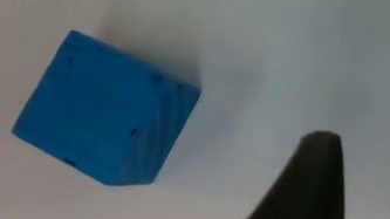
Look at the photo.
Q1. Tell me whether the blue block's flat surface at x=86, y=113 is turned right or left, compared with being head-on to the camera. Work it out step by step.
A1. Normal (right, down, forward): x=-0.30, y=-0.09, z=-0.95
Result: Left.

